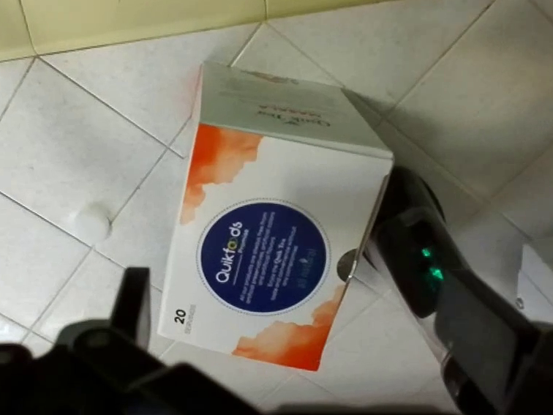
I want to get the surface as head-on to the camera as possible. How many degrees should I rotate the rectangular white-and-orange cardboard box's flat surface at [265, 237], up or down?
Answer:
turn it up by 27°
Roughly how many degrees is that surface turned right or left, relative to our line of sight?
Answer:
right by 4°
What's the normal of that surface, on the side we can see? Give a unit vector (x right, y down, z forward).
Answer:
x=0.08, y=0.40, z=-0.91
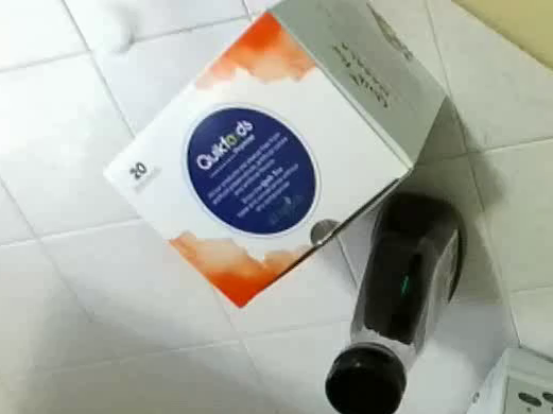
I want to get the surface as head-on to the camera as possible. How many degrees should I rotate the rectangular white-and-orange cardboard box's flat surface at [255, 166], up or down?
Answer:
turn it up by 19°
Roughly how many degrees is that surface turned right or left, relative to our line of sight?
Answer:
left by 20°
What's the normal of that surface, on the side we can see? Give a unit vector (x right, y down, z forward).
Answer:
x=-0.30, y=0.35, z=-0.89
